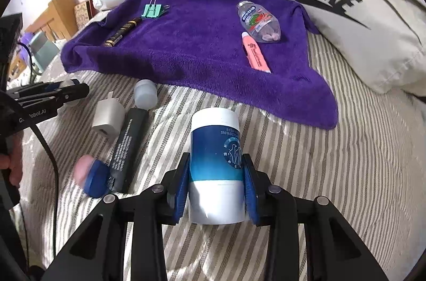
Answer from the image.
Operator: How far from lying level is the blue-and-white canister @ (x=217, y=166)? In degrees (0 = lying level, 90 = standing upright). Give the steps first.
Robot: Ends: lower (x=217, y=224); upper (x=217, y=107)
Axis, upper to lower (right, down, forward): [-0.01, 0.95, -0.31]
Up: [-0.05, -0.34, -0.94]
Result: 2 deg
